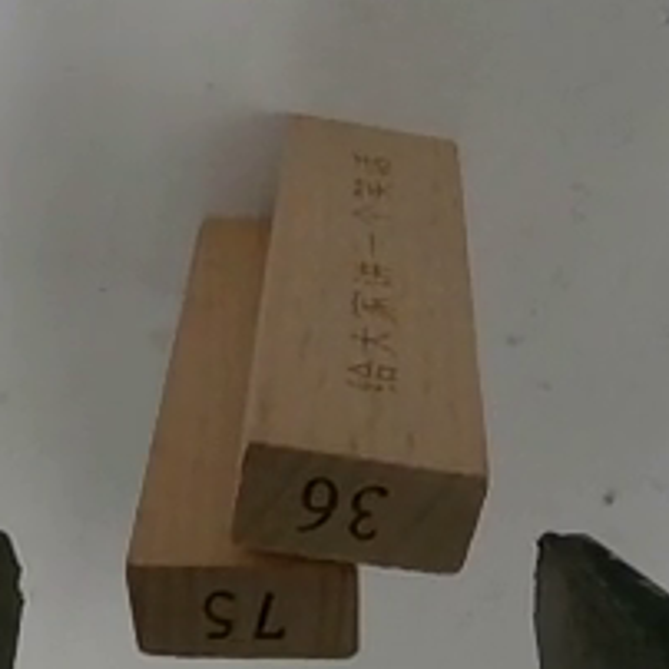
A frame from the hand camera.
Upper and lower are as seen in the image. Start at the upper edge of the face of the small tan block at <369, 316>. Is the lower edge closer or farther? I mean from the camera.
Closer.

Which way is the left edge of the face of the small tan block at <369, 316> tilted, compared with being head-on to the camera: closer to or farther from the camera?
Closer to the camera.

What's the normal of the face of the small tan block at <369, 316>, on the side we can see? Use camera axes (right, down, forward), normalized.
(0.17, -0.81, -0.55)

